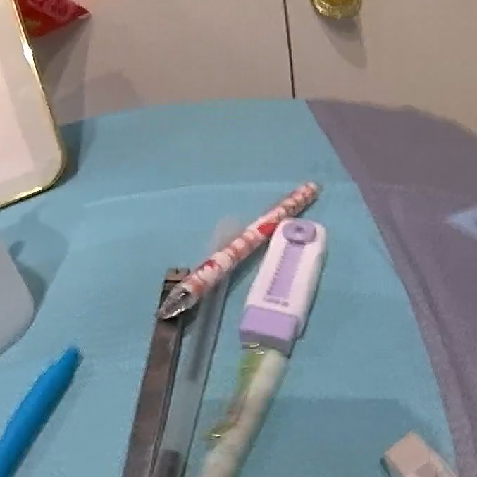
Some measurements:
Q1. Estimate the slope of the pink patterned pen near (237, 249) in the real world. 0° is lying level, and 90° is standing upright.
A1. 3 deg.

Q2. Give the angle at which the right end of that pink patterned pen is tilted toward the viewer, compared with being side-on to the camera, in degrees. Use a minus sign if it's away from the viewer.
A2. -45

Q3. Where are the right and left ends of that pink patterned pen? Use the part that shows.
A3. (317, 184) and (160, 318)

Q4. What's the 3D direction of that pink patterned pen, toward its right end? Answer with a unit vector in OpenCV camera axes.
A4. x=0.55, y=-0.48, z=0.69

